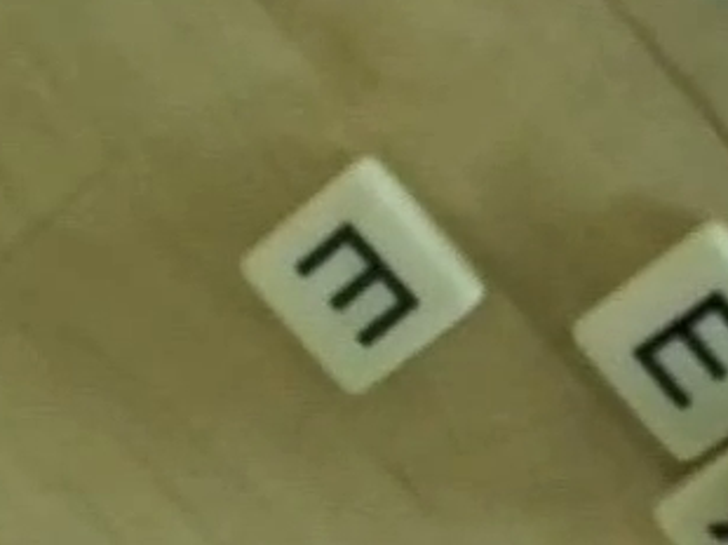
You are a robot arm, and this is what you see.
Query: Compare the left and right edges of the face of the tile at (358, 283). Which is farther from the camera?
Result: The left edge
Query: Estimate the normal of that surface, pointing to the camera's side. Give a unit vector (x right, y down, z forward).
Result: x=-0.26, y=0.31, z=-0.92
